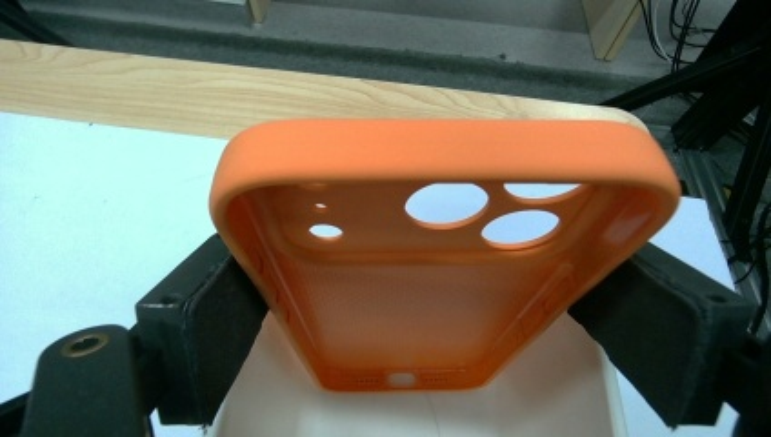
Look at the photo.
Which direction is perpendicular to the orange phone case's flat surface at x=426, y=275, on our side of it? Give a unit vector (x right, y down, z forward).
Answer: (0.01, 0.80, -0.60)
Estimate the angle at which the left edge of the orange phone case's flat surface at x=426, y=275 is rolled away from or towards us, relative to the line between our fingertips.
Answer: 0°
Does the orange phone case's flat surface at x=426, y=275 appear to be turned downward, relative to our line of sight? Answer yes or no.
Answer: yes
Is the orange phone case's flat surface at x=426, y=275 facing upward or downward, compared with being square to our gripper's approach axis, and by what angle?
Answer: downward by 35°
